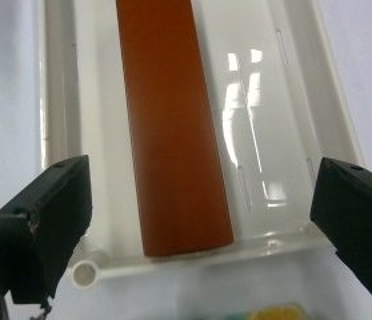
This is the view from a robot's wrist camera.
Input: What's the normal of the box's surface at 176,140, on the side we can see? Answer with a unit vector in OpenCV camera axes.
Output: [0.07, -0.22, -0.97]
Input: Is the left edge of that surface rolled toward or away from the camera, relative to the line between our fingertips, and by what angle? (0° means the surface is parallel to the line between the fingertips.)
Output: Toward by 1 deg
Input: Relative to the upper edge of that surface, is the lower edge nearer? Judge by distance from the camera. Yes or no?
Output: Yes
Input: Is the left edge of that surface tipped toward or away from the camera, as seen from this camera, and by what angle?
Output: Toward by 2 deg
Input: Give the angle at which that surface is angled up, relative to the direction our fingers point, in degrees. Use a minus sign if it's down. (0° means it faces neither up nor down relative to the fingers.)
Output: 31
